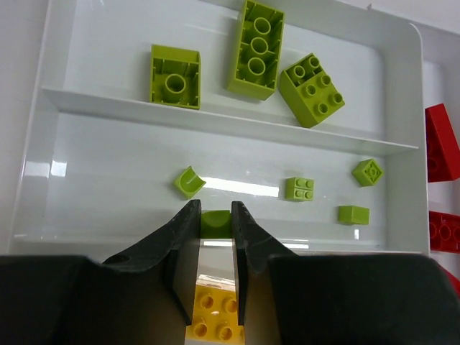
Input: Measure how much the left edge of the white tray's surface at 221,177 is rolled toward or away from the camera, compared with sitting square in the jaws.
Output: Toward by 17 degrees
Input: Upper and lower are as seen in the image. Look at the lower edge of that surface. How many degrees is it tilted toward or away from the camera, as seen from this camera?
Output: Toward by 6 degrees
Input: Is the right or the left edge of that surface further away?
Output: Right
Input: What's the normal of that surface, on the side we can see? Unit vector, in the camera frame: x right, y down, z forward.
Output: [0.28, -0.12, -0.95]
